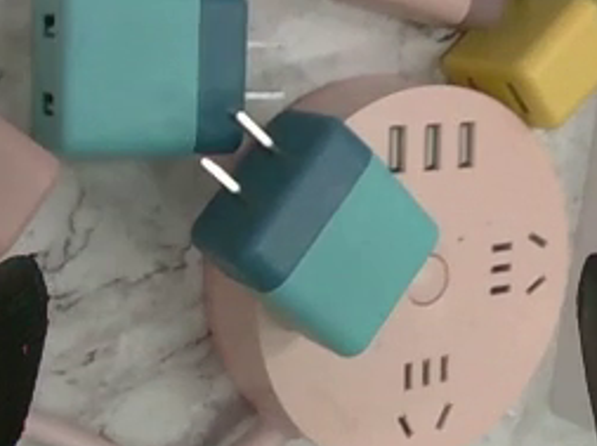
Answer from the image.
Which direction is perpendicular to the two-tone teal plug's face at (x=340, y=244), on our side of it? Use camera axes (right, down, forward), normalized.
[0.52, 0.21, -0.83]
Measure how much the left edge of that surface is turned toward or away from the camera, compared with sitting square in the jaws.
34 deg toward
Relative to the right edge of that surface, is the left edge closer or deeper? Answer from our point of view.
Closer
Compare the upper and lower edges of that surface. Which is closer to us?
Upper
